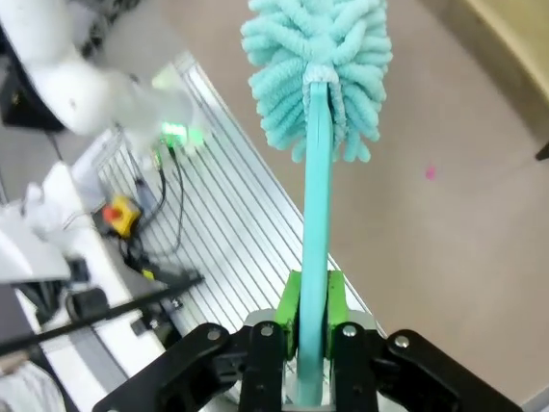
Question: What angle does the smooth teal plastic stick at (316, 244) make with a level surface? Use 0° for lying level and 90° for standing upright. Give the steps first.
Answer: Ends: upper (321, 83); lower (307, 406)
Axis, lower to upper (right, down, forward): x=0.04, y=-1.00, z=0.02
Up: x=-0.36, y=0.06, z=-0.93
Result: 5°

